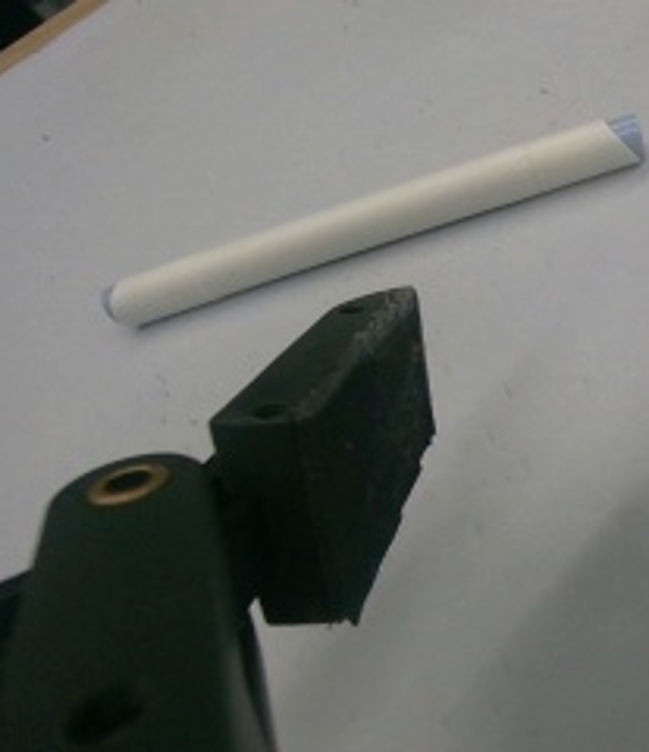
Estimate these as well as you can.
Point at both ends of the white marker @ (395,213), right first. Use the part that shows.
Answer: (641,133) and (107,309)
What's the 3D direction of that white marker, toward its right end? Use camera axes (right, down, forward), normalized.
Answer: [0.84, -0.28, -0.46]
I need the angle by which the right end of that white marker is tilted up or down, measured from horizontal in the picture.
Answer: 18° up
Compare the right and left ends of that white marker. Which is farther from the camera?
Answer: the left end
